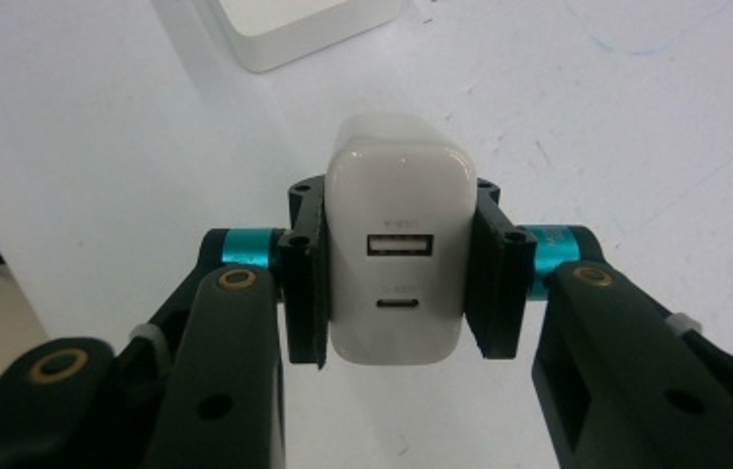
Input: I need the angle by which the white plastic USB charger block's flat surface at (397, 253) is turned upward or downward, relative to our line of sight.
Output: downward by 22 degrees
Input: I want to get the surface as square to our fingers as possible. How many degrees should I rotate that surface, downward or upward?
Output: turn it upward by 2 degrees
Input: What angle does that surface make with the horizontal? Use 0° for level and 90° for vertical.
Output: 28 degrees
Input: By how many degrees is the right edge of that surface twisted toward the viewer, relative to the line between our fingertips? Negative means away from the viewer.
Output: 0
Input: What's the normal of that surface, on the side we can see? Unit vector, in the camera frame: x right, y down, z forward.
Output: x=0.03, y=0.34, z=-0.94
